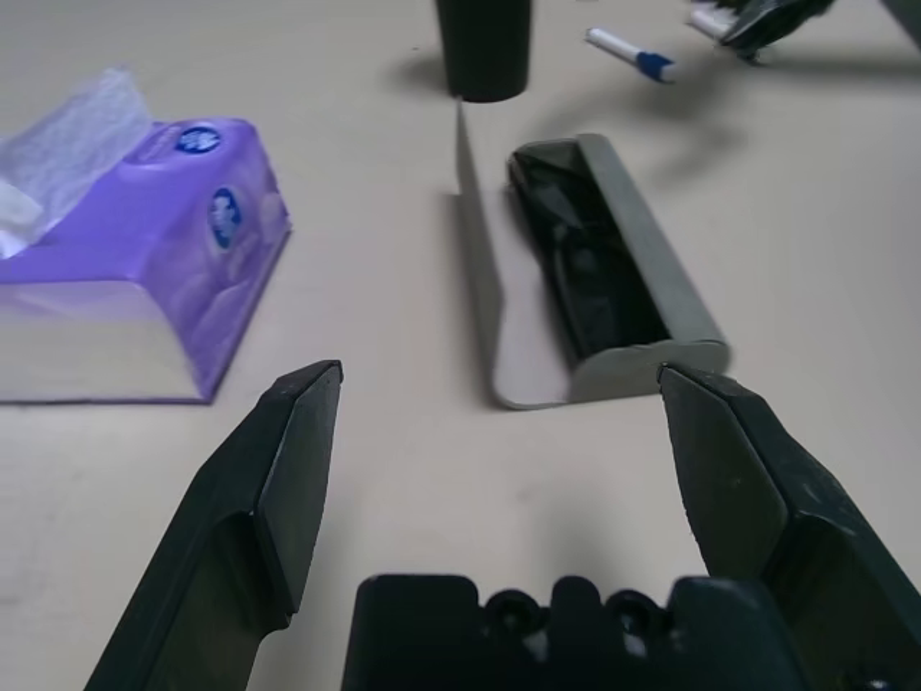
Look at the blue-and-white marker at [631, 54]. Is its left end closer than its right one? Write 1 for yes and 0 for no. 0
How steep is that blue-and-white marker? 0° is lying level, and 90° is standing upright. 1°
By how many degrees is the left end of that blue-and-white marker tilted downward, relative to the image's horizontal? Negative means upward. -27
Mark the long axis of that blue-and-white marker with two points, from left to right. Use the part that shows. [587, 31] and [676, 77]
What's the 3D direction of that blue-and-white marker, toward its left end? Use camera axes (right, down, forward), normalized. (-0.35, -0.64, 0.69)
